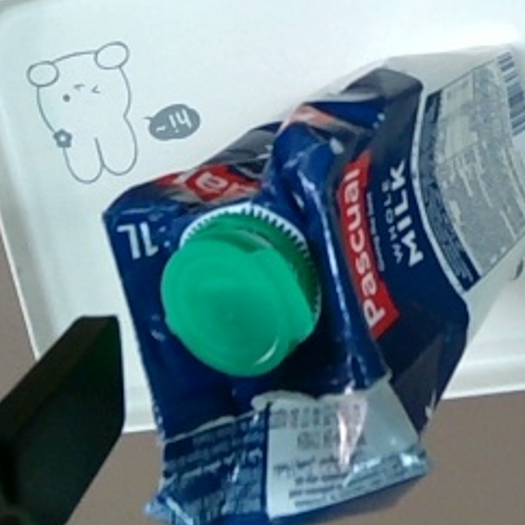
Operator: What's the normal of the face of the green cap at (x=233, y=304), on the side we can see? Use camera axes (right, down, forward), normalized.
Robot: [-0.49, 0.37, -0.79]
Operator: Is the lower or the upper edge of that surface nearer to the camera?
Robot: Upper.
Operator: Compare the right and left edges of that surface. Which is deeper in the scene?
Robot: Left.
